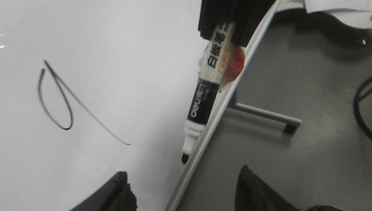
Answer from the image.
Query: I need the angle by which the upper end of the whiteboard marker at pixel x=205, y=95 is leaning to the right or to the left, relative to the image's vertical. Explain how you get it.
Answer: Ends: upper x=228, y=22; lower x=183, y=162
Result: 18 degrees to the right.
